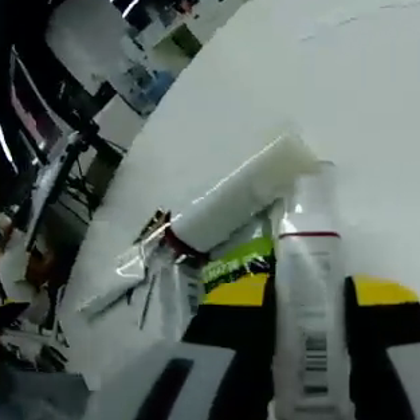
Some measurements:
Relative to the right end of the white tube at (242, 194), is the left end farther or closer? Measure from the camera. Farther
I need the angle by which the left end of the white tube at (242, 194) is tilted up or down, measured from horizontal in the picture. Down by 39 deg
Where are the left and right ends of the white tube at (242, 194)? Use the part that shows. (180, 244) and (306, 144)
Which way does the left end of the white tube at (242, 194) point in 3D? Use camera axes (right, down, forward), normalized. x=-0.71, y=0.58, z=0.40
